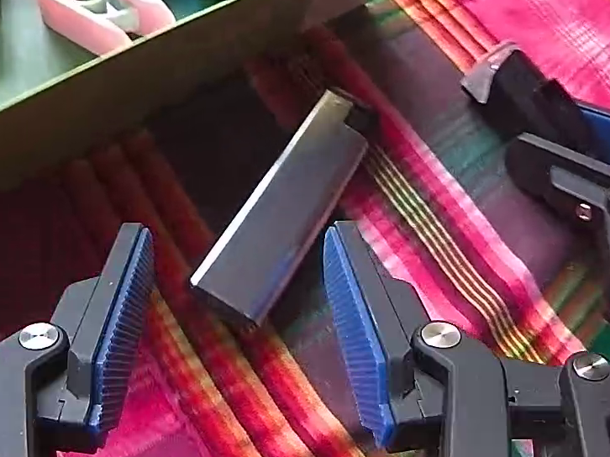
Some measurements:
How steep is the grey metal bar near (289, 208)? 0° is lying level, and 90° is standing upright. 0°.
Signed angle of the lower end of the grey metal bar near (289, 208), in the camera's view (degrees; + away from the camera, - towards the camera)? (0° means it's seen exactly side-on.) -28
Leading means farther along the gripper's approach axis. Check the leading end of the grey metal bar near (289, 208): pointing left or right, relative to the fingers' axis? Right.
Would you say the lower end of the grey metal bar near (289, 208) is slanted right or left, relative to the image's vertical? Left.
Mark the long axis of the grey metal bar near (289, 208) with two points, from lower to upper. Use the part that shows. (218, 315) and (356, 99)
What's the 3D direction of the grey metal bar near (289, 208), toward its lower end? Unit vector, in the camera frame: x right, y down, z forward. x=-0.46, y=0.78, z=-0.43
